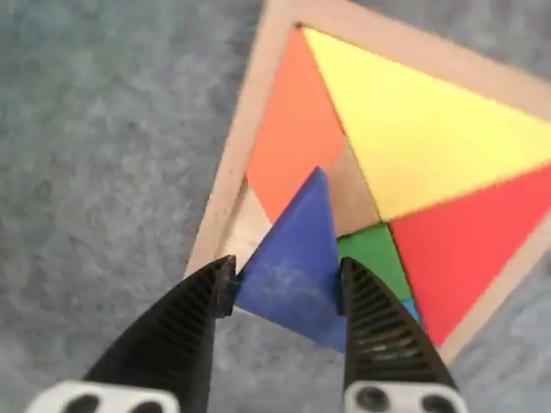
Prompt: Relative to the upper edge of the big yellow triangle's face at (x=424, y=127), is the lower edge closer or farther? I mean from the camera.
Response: farther

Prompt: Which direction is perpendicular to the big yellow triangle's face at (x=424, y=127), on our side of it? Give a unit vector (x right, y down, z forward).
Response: (0.04, 0.48, -0.87)

